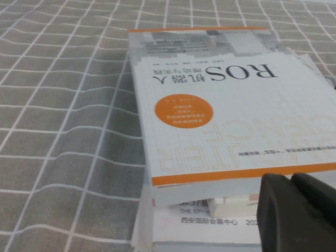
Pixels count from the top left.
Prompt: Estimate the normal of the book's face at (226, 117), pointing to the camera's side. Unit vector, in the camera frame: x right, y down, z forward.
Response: [0.04, -0.77, -0.63]

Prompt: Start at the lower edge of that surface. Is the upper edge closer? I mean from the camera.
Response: No.

